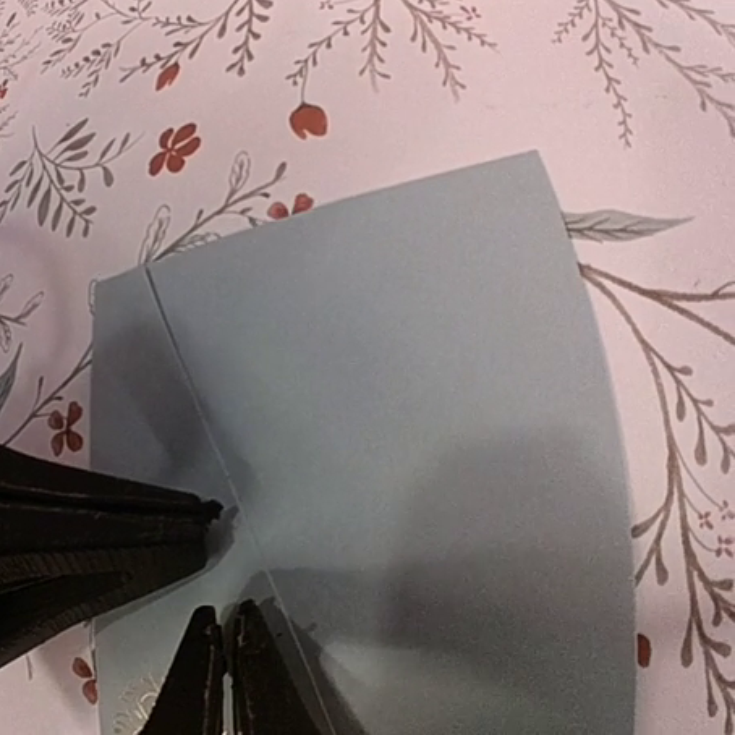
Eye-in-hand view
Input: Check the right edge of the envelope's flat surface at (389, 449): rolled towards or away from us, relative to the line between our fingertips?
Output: Towards.
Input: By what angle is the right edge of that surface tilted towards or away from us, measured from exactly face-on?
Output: 14 degrees towards.
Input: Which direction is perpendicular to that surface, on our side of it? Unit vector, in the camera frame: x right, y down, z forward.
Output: (-0.28, -0.24, -0.93)
